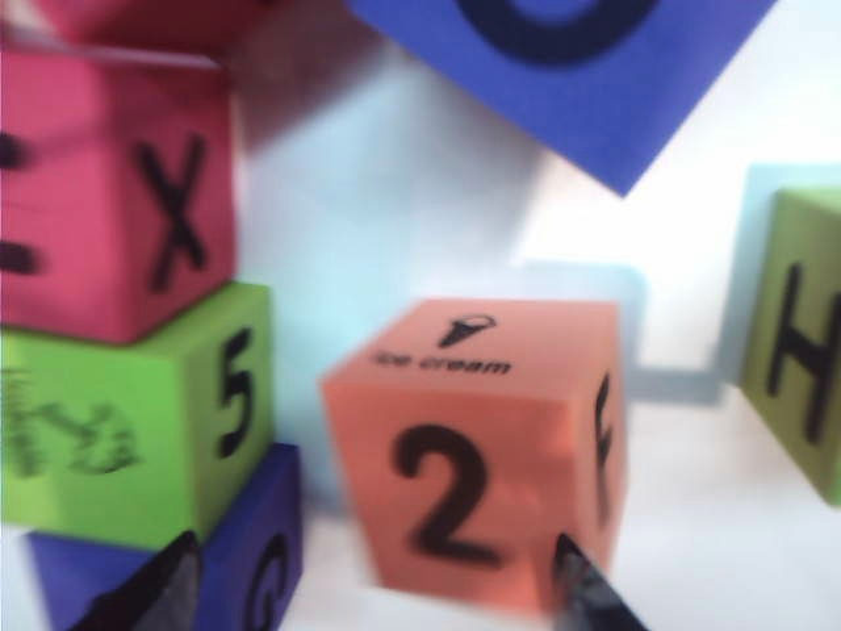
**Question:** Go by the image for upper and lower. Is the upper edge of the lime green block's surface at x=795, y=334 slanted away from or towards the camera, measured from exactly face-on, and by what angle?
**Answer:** Away by 2°.

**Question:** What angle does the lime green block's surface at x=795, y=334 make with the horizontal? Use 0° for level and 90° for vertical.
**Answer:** 90°.

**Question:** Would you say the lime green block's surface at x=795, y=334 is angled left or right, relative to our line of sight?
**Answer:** Left.

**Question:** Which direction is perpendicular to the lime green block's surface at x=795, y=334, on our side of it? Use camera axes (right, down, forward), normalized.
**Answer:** [-0.99, -0.02, 0.15]

